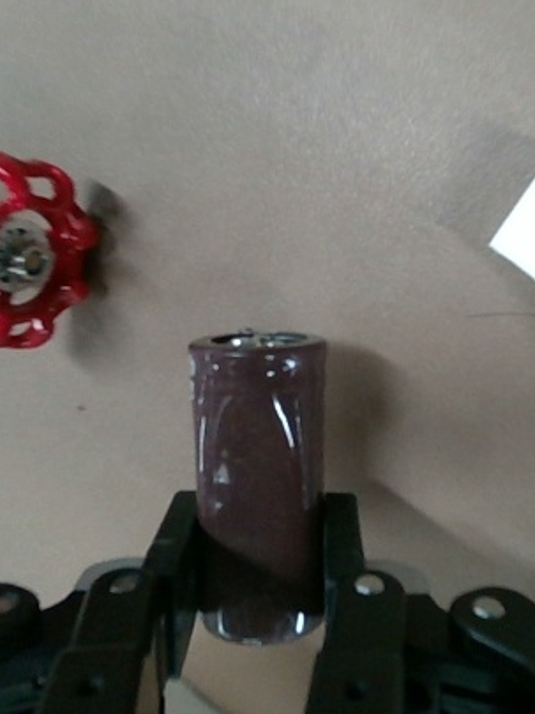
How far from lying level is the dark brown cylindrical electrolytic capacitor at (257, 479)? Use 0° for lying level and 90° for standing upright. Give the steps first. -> Ends: upper (256, 331); lower (259, 644)
Axis, lower to upper (right, down, forward): [-0.01, -0.99, -0.15]
Up: [-0.37, 0.15, -0.92]
Result: 0 degrees
